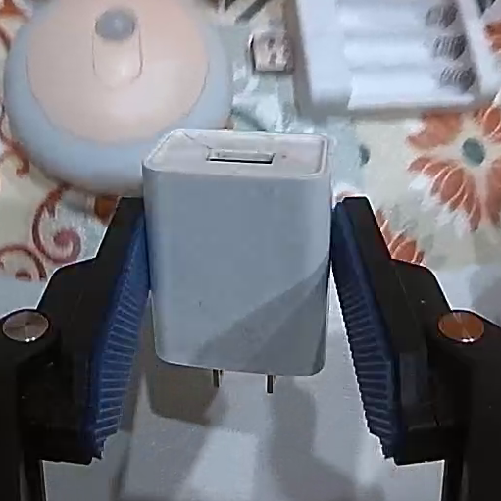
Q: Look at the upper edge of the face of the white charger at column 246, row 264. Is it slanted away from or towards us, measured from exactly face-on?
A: towards us
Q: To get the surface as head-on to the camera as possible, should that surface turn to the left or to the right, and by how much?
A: turn it to the right by 4°
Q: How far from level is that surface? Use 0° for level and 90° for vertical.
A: 30°
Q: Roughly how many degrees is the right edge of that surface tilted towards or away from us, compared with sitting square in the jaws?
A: towards us by 5°
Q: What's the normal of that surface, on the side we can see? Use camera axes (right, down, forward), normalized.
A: [-0.06, 0.29, -0.95]
